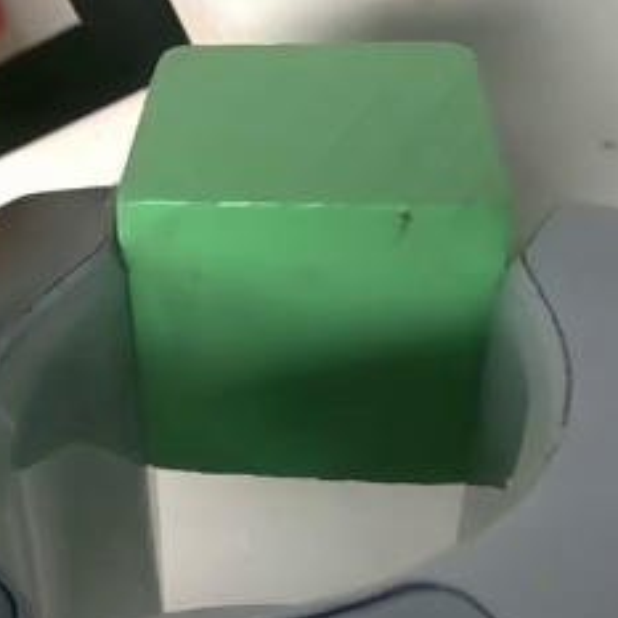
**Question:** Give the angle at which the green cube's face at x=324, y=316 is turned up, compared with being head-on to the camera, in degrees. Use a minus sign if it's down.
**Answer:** -31

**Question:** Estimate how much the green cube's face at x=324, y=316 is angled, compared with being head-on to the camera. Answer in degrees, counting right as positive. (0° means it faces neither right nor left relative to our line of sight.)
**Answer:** -2

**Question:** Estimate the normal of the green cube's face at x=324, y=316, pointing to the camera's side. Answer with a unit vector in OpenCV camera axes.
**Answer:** (-0.04, 0.51, -0.86)

